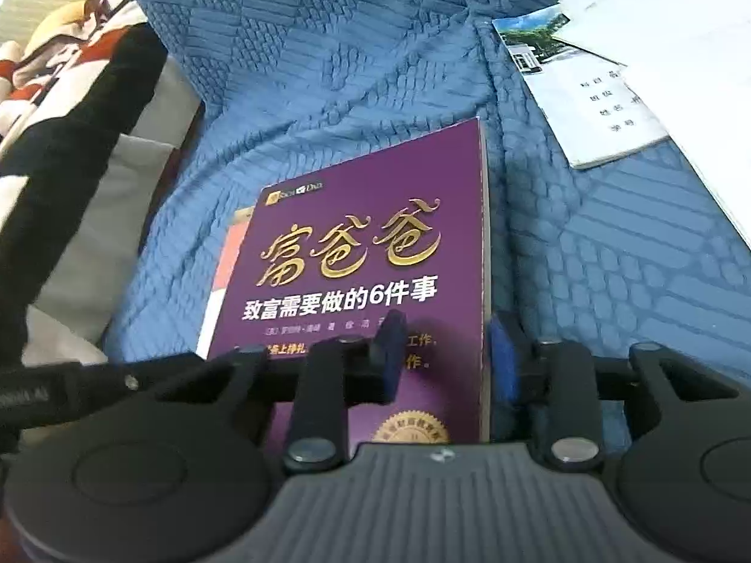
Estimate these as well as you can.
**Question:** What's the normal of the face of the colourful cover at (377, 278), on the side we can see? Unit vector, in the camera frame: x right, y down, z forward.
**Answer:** [-0.51, -0.50, -0.70]

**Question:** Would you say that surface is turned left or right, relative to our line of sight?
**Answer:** Left

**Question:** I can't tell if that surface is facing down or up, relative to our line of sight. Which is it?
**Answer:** Up

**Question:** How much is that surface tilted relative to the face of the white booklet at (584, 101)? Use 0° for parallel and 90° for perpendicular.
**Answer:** 3 deg

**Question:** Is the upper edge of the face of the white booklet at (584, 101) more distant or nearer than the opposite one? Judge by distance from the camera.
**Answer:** More distant

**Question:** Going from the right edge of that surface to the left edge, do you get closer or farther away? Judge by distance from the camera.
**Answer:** Farther away

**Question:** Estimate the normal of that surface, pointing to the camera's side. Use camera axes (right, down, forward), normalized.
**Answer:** [-0.46, -0.49, -0.74]

